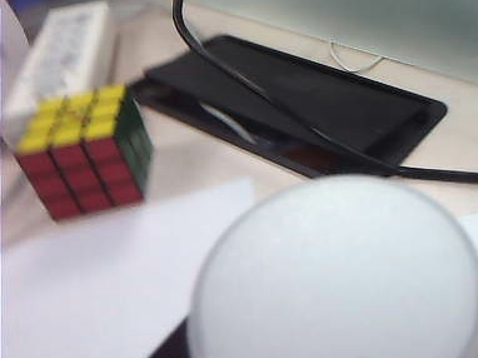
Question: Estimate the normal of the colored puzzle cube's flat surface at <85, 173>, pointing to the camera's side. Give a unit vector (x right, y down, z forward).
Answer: [0.01, 0.65, -0.76]

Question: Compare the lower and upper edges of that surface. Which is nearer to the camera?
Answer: Upper.

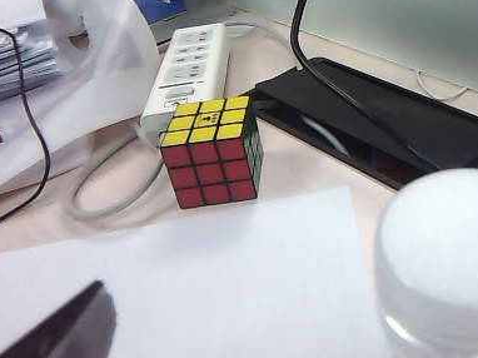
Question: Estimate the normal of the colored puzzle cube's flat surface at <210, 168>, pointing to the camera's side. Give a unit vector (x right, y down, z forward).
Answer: [-0.12, 0.62, -0.77]

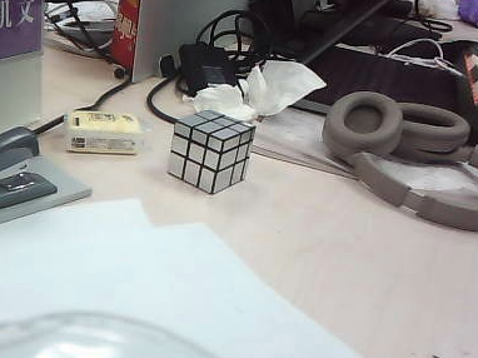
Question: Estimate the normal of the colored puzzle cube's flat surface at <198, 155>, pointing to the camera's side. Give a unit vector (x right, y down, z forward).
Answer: [-0.48, 0.26, -0.84]

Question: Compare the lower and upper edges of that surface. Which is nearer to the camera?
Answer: Upper.

